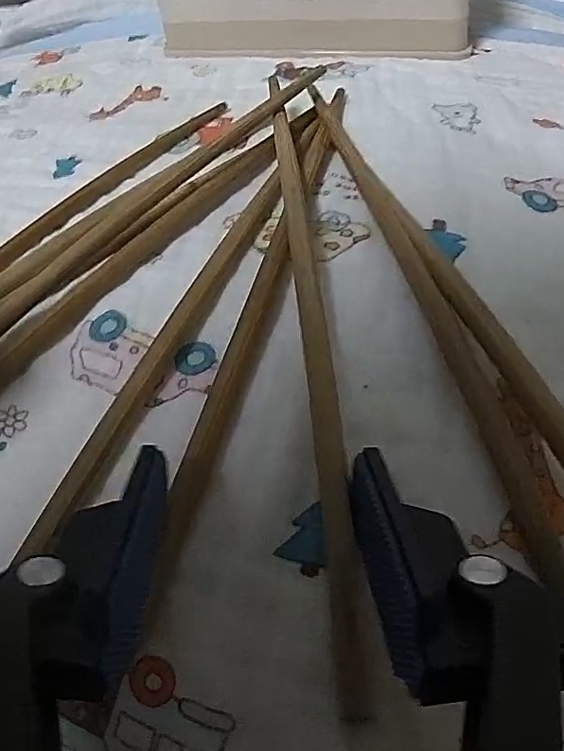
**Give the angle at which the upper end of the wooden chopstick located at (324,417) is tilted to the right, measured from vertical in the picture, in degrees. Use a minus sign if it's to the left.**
-7

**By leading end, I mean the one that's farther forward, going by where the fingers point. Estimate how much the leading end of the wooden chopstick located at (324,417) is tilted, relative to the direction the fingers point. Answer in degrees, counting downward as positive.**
-33

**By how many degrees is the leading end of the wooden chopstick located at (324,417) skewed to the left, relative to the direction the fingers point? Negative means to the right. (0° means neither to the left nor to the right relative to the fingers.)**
2

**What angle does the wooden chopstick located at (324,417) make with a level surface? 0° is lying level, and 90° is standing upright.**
2 degrees

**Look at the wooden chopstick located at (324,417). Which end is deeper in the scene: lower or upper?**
upper

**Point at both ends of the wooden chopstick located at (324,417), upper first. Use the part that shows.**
(282,110) and (355,721)

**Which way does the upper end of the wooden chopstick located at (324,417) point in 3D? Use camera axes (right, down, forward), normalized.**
[-0.06, -0.81, 0.59]

